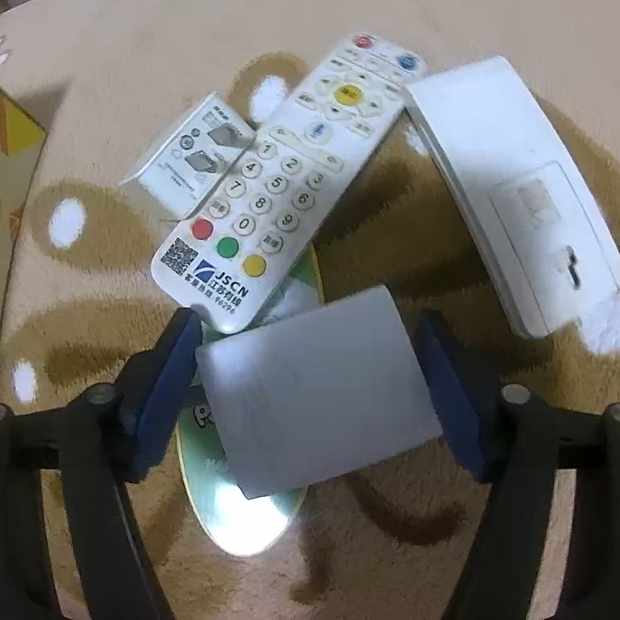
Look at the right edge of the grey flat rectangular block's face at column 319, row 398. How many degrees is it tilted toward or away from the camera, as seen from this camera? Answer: Toward by 3 deg.
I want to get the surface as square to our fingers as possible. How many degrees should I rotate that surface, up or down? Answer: Turn it down by 37 deg.
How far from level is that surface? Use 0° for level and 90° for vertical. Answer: 6 deg.
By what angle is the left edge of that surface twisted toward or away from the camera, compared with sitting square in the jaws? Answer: Away by 5 deg.
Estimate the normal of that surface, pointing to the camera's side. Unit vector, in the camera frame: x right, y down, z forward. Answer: x=-0.08, y=-0.14, z=-0.99
